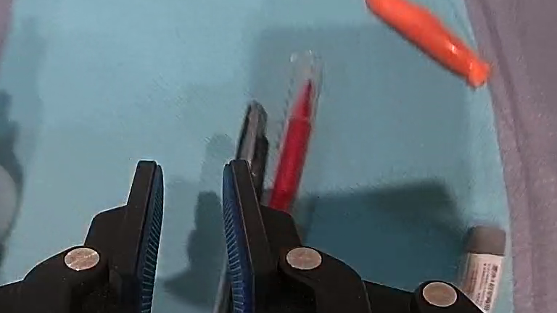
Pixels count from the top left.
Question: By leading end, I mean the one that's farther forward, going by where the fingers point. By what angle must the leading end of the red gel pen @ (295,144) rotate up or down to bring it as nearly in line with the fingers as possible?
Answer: turn it 47 degrees down

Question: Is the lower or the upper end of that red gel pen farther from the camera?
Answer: the upper end

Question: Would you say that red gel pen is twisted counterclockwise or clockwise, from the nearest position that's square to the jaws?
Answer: clockwise

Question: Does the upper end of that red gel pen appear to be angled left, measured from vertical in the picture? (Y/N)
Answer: N

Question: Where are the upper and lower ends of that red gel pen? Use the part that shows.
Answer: (310,77) and (278,210)

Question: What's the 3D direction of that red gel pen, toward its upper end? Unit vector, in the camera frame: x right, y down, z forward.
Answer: x=0.23, y=-0.93, z=0.30

